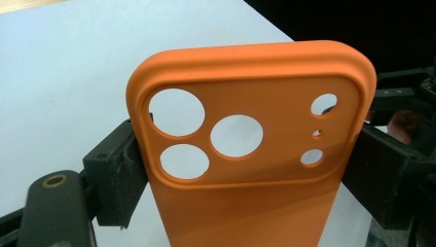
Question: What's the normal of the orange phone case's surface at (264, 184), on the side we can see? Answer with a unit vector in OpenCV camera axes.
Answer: (0.00, 0.48, -0.88)

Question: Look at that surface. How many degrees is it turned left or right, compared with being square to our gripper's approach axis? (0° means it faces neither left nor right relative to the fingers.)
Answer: 0 degrees

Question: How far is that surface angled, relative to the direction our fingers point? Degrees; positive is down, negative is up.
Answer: 11

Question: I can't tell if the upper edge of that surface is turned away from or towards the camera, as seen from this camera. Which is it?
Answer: towards

